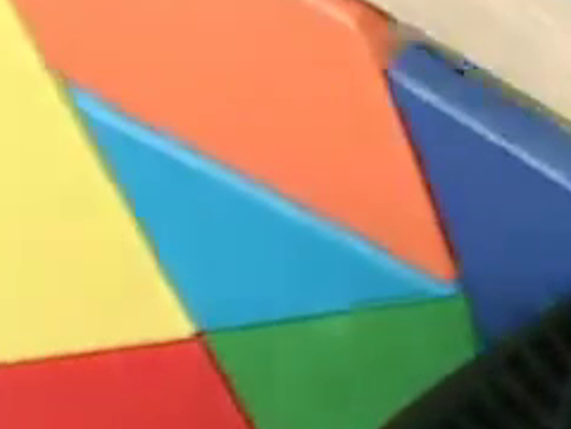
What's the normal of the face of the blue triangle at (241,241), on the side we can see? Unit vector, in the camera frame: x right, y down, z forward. [-0.36, 0.54, -0.76]
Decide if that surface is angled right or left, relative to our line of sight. Left.
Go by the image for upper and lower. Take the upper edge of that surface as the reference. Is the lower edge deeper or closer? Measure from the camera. Deeper.
